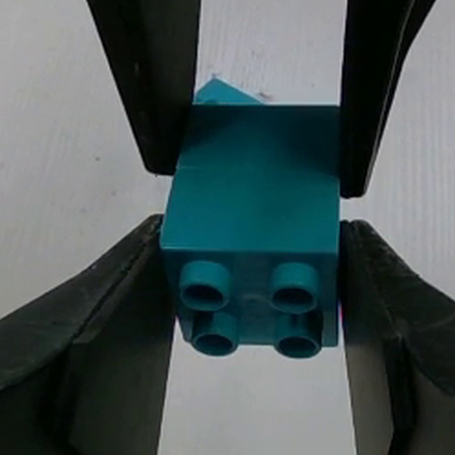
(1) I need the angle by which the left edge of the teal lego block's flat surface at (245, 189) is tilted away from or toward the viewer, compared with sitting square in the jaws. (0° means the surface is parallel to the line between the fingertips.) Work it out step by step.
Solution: Normal (right, down, forward): (-0.12, -0.59, -0.79)
Line between the fingertips: (1.00, 0.00, -0.08)
Result: 3° away from the viewer.
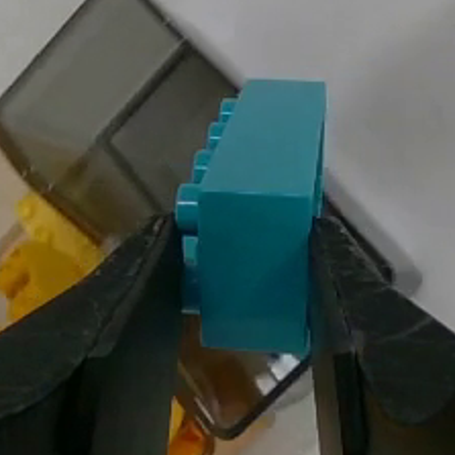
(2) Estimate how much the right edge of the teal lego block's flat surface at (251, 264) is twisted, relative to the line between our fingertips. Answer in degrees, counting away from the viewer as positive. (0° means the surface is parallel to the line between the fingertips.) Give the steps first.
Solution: Normal (right, down, forward): (-0.11, 0.50, -0.86)
Line between the fingertips: (1.00, 0.00, -0.06)
Result: -4
